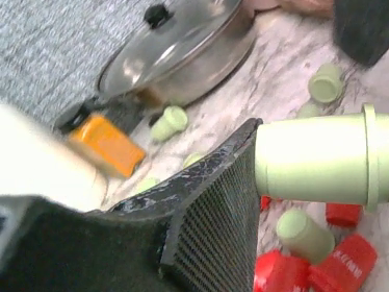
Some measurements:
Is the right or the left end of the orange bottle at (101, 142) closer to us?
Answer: Left.
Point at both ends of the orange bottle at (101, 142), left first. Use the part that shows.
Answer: (65, 110) and (134, 171)
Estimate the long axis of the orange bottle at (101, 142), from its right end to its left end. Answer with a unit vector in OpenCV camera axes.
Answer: (-0.62, -0.66, -0.43)
